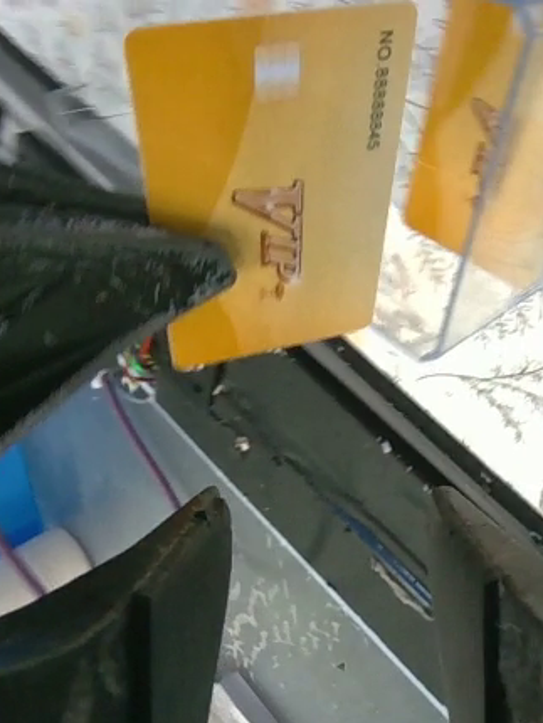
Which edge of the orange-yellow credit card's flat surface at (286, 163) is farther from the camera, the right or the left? the right edge
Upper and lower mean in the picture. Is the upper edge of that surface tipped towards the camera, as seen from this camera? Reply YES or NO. YES
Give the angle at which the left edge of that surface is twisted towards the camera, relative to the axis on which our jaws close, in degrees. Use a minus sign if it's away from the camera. 18
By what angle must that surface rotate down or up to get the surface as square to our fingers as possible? turn it up by 3 deg
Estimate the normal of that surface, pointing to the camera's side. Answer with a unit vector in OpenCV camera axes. x=0.26, y=0.71, z=-0.65
